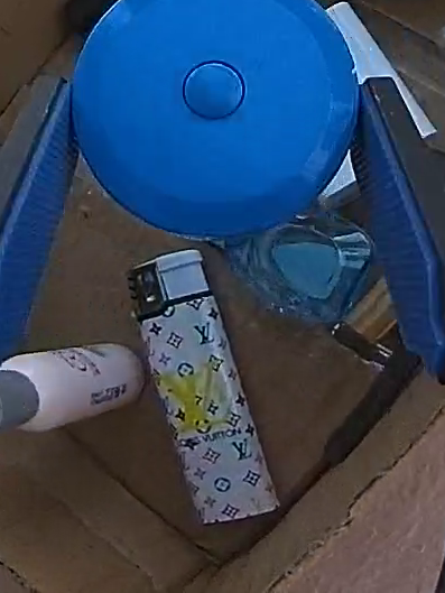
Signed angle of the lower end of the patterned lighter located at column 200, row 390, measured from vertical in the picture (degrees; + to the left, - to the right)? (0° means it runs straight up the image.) -17
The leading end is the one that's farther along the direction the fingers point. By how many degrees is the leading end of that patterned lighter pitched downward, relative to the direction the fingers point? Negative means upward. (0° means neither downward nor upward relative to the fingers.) -40
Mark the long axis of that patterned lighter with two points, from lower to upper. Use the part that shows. column 241, row 520 and column 162, row 256
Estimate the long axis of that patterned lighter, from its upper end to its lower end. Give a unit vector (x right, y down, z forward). [0.27, 0.96, -0.05]
